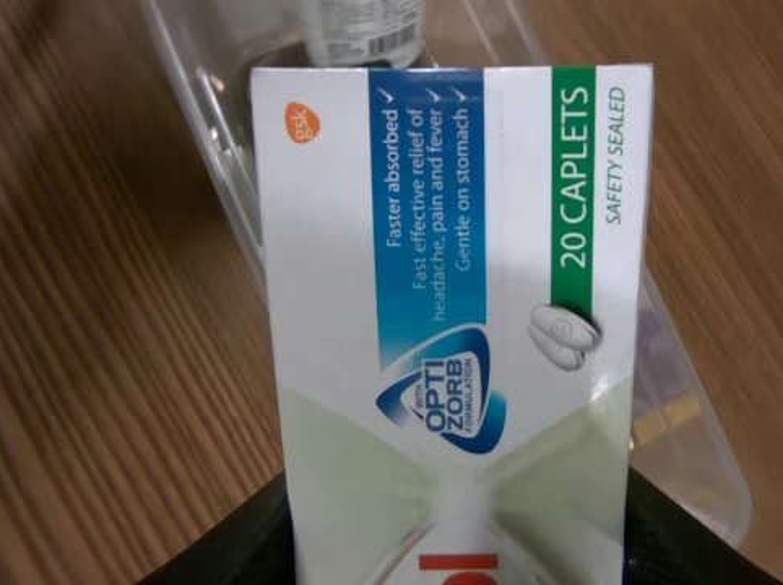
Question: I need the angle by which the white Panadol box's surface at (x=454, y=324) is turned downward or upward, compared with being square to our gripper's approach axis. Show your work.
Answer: Normal (right, down, forward): (-0.16, 0.16, -0.98)
Fingers: (0.15, -0.42, 0.90)
Result: Upward by 16 degrees.

